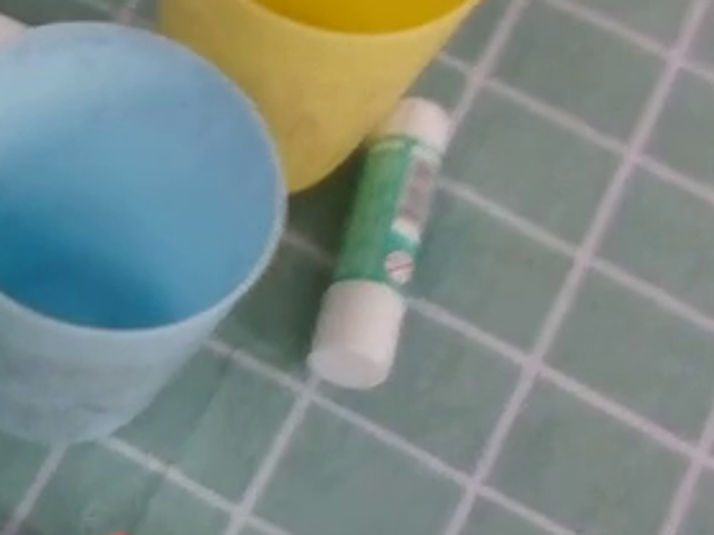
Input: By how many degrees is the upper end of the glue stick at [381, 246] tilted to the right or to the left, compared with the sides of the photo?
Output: 14° to the right
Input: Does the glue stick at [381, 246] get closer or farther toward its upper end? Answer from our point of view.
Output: Farther
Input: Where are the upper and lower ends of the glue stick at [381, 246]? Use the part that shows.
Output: [418, 99] and [346, 388]
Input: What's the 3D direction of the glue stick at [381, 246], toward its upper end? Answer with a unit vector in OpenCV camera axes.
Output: [0.18, -0.80, 0.58]
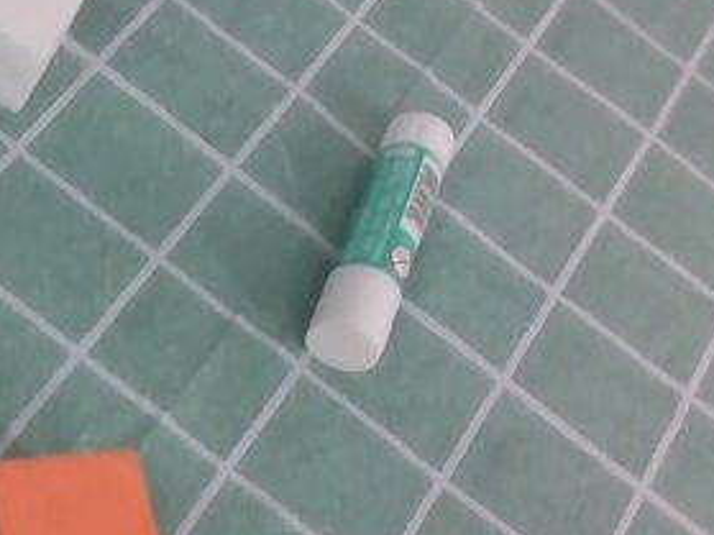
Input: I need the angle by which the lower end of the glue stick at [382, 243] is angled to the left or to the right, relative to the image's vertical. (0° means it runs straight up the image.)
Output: 20° to the left
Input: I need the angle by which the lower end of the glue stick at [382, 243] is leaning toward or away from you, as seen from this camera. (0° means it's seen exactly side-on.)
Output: 42° toward me
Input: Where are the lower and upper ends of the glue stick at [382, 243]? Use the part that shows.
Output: [337, 368] and [429, 115]
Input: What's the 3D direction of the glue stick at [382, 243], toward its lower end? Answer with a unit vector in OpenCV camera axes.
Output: [-0.25, 0.71, -0.66]
